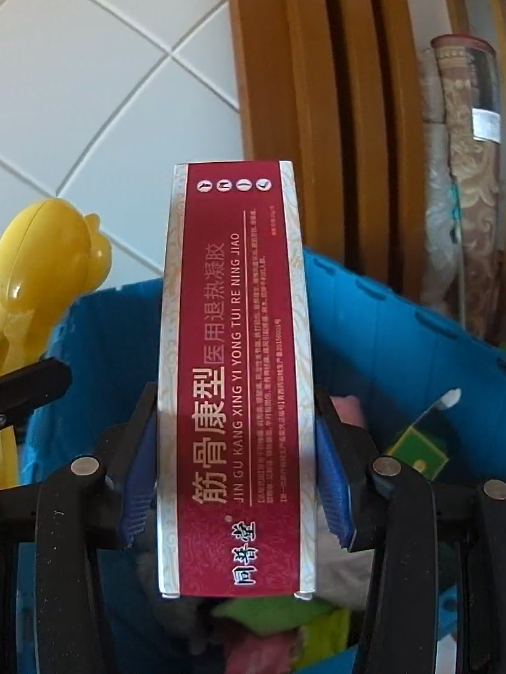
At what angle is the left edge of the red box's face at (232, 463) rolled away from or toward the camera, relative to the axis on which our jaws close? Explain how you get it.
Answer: Normal (right, down, forward): [0.02, -0.33, -0.95]
Line between the fingertips: [1.00, 0.00, 0.05]
Result: away from the camera by 1°
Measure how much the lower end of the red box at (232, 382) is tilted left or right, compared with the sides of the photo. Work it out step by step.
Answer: Ends: lower (236, 600); upper (230, 161)
Result: right by 1°
